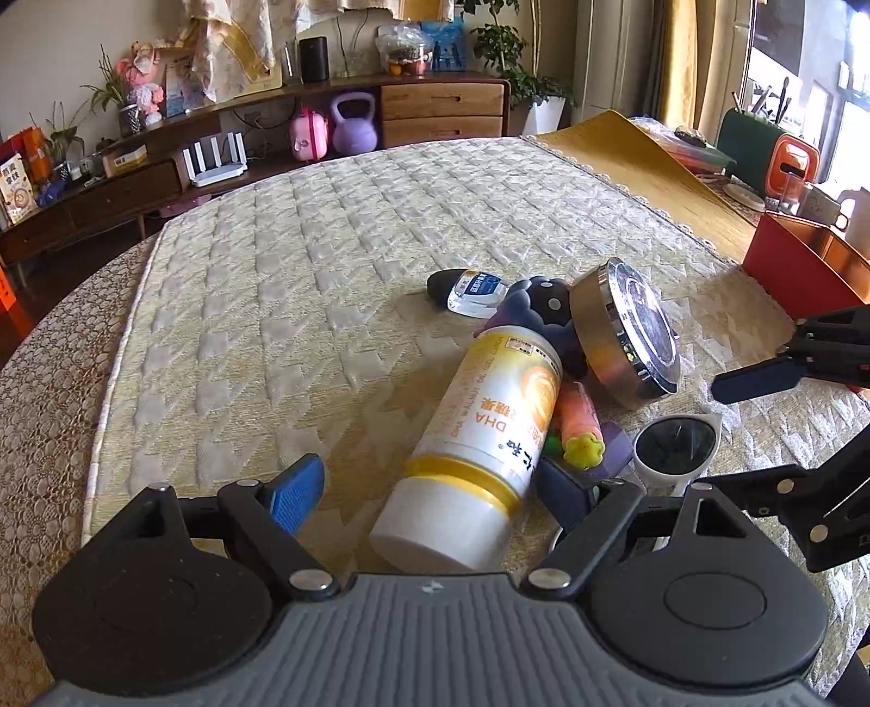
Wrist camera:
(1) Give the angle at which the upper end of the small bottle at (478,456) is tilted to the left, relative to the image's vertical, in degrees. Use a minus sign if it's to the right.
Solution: -23
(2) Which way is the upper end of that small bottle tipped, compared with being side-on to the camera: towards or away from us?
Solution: away
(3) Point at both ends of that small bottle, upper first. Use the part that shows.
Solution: (529,329) and (421,580)
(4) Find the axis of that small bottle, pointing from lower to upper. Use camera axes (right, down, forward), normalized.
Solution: [0.39, -0.65, 0.65]
